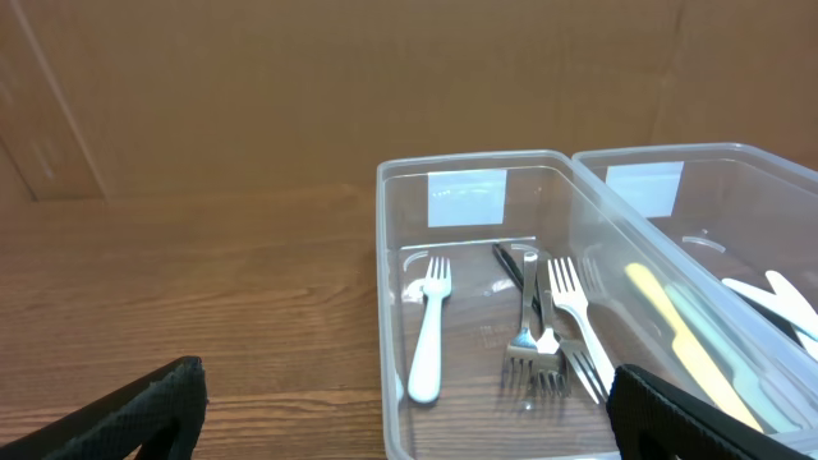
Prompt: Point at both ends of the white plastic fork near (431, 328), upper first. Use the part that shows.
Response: (440, 257) and (422, 403)

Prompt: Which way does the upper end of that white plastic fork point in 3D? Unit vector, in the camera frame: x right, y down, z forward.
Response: x=0.13, y=-0.52, z=0.84

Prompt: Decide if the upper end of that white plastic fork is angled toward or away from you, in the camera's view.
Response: away from me

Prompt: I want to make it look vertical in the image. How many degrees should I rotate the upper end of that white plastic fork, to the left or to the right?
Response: turn it 7° to the left

